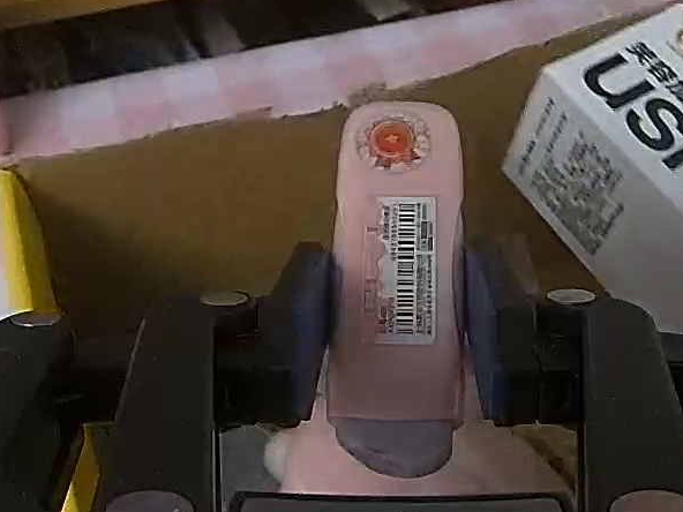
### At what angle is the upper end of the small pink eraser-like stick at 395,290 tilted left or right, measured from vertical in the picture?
Right by 3 degrees

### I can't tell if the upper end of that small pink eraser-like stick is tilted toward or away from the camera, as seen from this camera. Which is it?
Away

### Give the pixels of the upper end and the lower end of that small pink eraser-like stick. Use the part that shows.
405,102 and 385,476

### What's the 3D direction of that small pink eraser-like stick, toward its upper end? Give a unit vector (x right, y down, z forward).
x=0.08, y=-0.90, z=0.42

